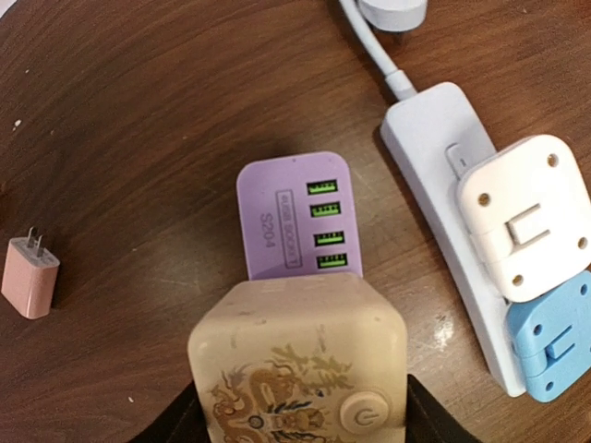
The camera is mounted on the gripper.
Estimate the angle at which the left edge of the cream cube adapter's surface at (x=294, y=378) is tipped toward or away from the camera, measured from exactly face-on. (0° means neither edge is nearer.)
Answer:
2 degrees away from the camera
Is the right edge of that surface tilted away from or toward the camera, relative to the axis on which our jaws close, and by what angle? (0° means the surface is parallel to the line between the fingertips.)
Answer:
0 degrees
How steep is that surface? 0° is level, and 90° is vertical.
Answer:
5 degrees
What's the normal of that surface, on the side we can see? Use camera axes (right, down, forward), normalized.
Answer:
[-0.03, -0.06, -1.00]
